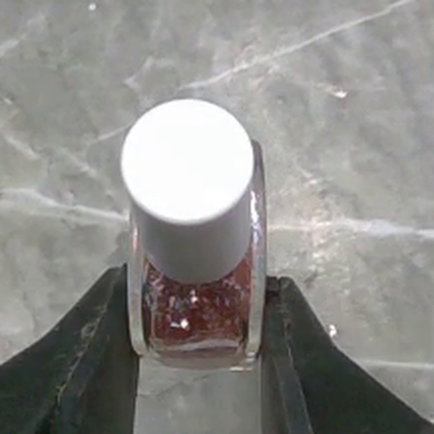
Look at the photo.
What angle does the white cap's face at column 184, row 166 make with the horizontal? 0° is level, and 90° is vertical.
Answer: 4 degrees
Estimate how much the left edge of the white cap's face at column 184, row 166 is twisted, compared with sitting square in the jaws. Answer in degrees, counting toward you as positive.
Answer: -2
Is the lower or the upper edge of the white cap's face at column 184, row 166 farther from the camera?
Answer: Upper
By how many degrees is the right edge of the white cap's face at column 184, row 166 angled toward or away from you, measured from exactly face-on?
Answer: Toward by 6 degrees
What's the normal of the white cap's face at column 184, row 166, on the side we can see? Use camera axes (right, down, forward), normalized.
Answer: [-0.06, -0.25, -0.97]
